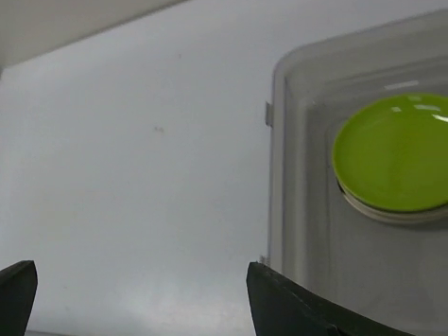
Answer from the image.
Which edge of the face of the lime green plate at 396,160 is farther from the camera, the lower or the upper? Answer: Upper
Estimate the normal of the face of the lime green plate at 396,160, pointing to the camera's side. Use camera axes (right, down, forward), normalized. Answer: (-0.32, -0.43, -0.84)
